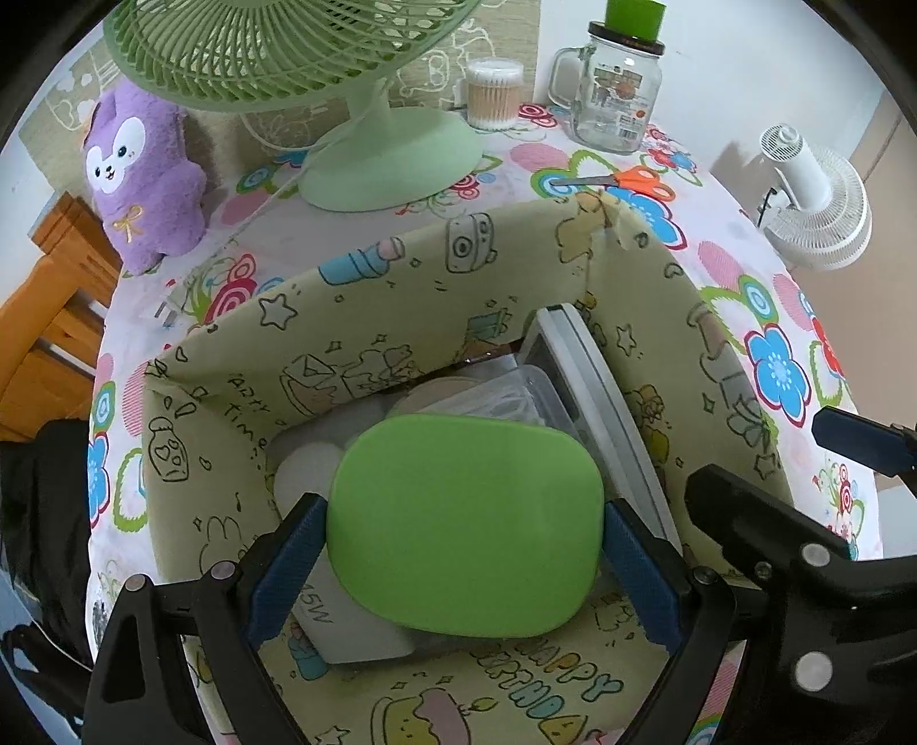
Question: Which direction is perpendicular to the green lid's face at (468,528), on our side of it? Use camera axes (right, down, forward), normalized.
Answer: [-0.04, -0.35, -0.94]

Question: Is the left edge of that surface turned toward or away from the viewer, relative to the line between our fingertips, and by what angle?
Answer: 2° away

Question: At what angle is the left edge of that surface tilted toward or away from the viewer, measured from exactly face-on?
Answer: 1° away

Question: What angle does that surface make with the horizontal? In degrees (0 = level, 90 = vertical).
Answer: 3°

